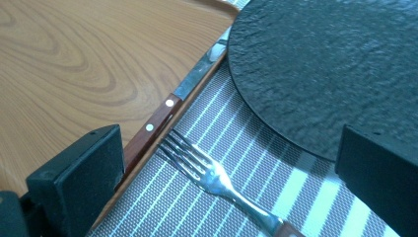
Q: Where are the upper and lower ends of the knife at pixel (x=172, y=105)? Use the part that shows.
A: (x=233, y=30) and (x=108, y=183)
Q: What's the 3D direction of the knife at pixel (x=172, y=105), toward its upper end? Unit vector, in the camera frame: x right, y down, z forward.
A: [0.54, -0.76, 0.37]
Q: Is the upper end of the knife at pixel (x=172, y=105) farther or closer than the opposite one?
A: Farther.
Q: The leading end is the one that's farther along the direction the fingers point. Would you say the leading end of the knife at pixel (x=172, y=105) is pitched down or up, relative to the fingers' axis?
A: Up.
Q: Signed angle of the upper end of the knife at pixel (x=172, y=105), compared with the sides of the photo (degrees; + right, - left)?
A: 39
